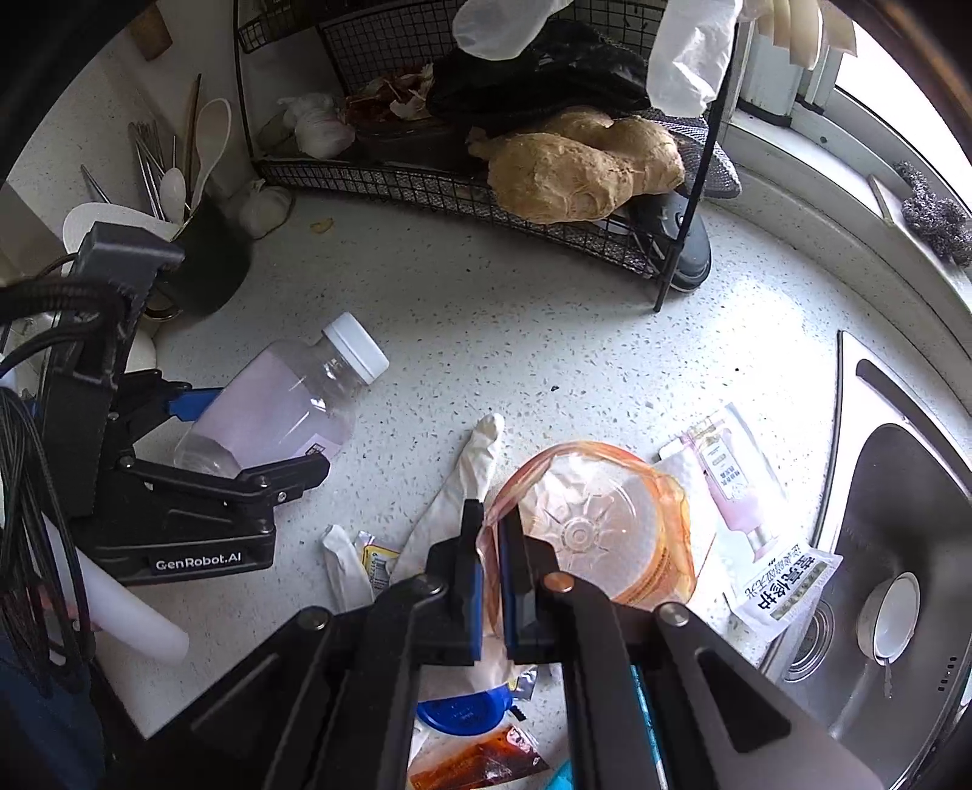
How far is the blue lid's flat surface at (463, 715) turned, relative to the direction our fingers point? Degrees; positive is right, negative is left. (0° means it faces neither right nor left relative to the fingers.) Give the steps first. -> Normal (right, down, forward): [-0.08, -0.14, -0.99]
Fingers: [0.00, -0.21, 0.98]
Result: -5
